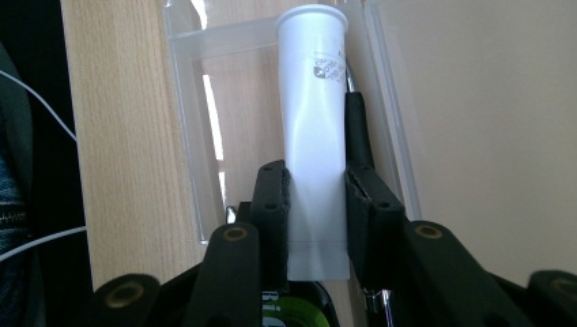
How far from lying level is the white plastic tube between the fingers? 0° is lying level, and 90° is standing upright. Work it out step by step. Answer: Ends: lower (x=318, y=280); upper (x=309, y=5)
Axis, upper to lower (right, down, forward): [0.03, 1.00, -0.09]
Up: [-0.01, -0.05, -1.00]
Result: 2 deg
